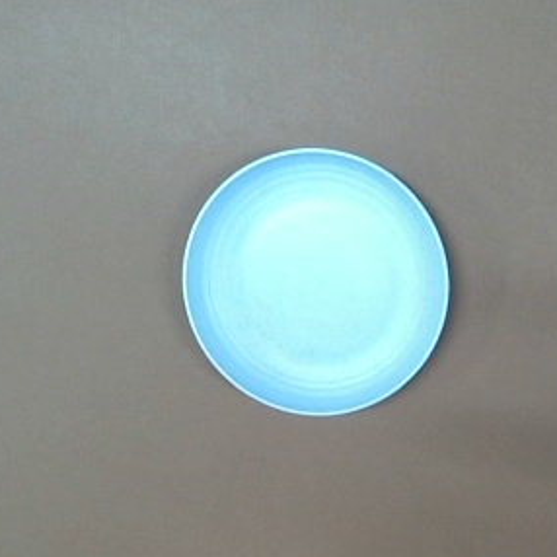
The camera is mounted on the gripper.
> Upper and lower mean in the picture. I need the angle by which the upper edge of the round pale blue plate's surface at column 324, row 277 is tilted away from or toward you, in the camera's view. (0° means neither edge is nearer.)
7° toward.
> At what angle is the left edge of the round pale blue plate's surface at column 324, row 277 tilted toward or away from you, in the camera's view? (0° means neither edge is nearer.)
7° away.
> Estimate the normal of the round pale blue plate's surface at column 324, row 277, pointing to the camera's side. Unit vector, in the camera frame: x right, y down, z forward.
(-0.18, 0.12, -0.98)
